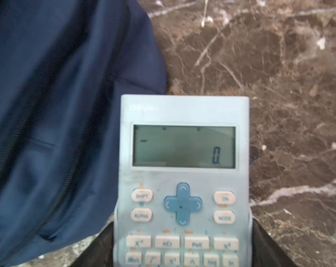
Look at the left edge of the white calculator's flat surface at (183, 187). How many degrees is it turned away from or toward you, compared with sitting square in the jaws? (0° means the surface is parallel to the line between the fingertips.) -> Away from me by 2°.
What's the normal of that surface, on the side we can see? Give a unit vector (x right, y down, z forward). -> [-0.10, -0.10, -0.99]
